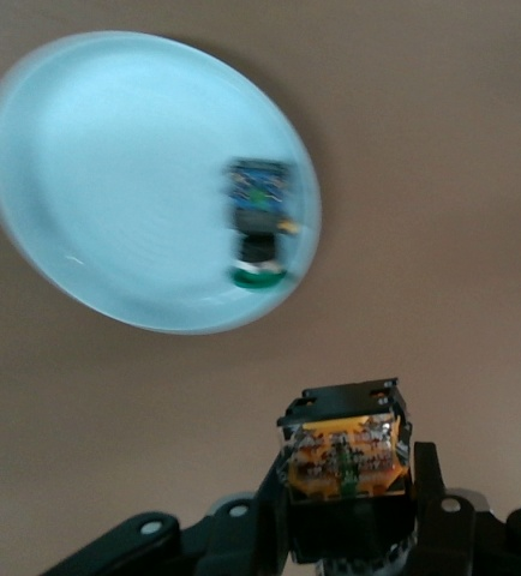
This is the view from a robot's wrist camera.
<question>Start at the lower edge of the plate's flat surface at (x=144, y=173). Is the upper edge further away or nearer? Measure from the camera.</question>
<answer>nearer</answer>
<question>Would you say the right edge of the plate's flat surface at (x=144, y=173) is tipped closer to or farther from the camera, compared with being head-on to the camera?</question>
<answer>closer to the camera</answer>
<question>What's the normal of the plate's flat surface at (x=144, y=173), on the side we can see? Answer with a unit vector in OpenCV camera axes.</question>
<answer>x=-0.13, y=0.46, z=-0.88</answer>
